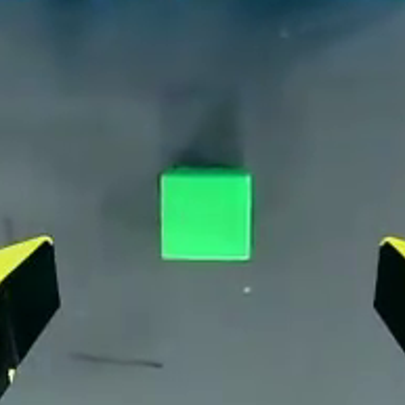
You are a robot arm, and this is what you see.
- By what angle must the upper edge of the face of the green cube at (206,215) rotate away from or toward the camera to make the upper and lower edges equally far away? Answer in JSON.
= {"turn": "away", "degrees": 10}
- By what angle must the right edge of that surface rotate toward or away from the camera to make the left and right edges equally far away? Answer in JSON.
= {"turn": "away", "degrees": 1}
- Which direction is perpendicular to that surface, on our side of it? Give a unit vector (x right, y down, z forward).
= [-0.02, 0.15, -0.99]
